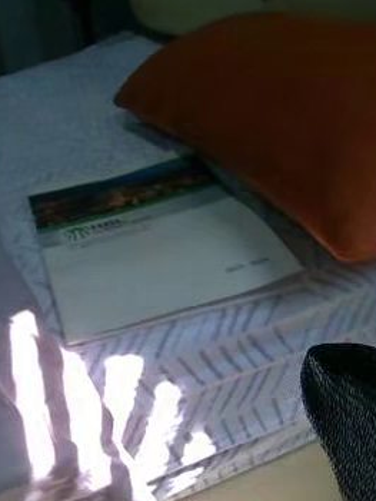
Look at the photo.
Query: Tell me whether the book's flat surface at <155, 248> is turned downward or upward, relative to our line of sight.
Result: Up.
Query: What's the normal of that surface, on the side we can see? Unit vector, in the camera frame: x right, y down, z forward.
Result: [-0.10, -0.84, -0.54]
